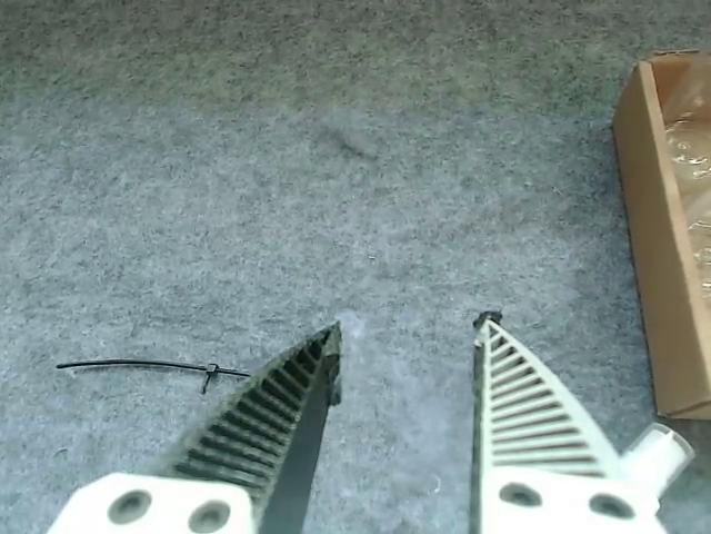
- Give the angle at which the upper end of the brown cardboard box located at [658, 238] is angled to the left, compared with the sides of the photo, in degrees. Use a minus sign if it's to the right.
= 11
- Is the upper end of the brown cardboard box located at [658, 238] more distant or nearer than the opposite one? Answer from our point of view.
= more distant
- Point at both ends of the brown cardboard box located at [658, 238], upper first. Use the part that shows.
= [623, 64] and [693, 418]
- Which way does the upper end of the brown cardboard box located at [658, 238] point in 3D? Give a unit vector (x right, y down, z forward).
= [0.09, -0.89, 0.44]
